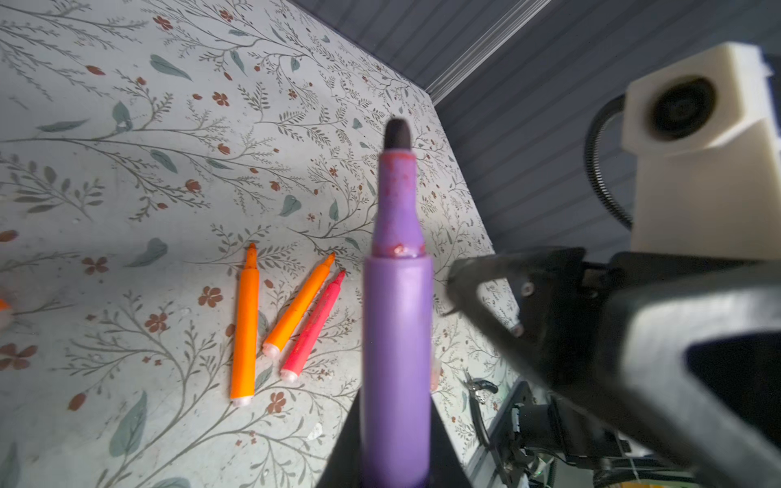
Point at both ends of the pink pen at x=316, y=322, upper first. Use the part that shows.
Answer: x=343, y=270 and x=285, y=381
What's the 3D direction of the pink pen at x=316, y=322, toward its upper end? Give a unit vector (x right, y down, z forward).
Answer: x=0.27, y=-0.64, z=0.72
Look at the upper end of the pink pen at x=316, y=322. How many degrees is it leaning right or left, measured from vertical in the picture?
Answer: right by 28°
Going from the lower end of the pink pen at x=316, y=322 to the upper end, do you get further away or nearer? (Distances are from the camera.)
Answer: further away
